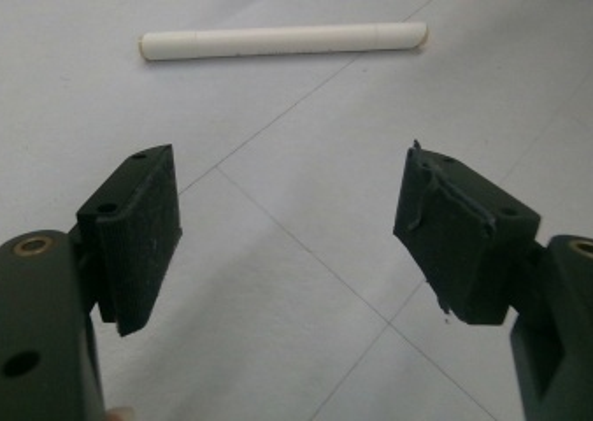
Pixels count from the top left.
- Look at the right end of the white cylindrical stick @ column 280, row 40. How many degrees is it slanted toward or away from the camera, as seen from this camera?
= Away from the camera by 9 degrees.
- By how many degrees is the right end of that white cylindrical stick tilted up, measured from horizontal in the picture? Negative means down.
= 2
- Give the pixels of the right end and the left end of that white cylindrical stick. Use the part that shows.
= column 426, row 36 and column 140, row 46
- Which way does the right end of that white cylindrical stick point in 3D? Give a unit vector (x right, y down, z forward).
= [0.99, -0.07, 0.16]
